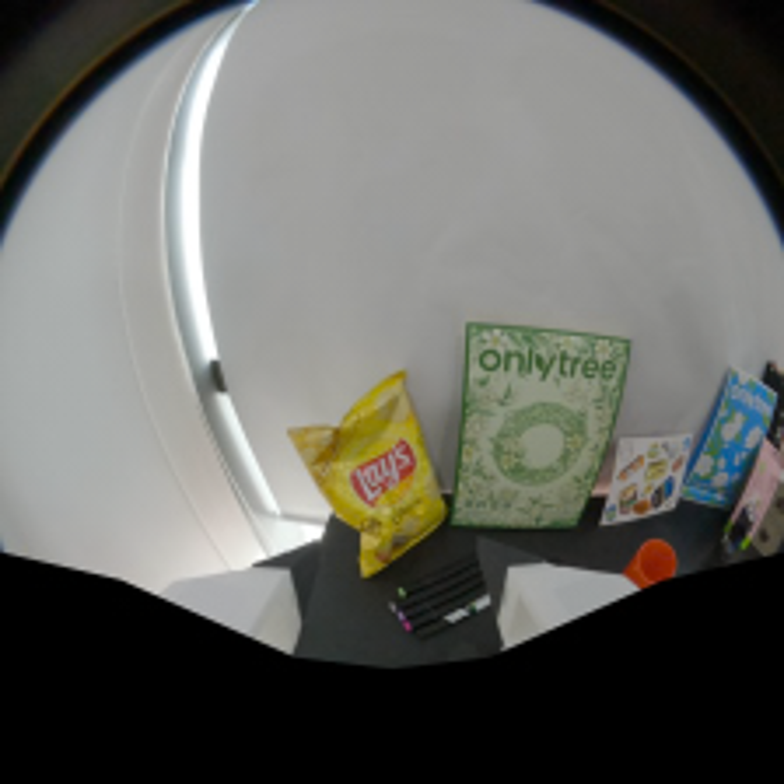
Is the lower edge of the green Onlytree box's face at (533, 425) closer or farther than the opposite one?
farther
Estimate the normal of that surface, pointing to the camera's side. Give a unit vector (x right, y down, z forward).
[-0.20, 0.35, -0.92]
